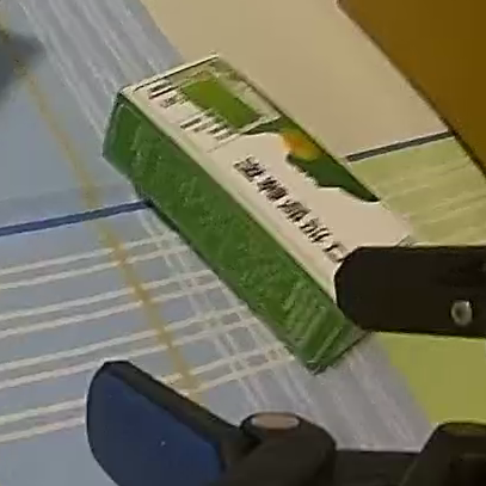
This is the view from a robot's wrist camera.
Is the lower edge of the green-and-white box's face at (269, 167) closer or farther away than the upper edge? closer
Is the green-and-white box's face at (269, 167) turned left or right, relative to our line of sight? right
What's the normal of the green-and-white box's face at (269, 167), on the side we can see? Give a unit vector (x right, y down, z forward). [0.35, -0.65, -0.68]
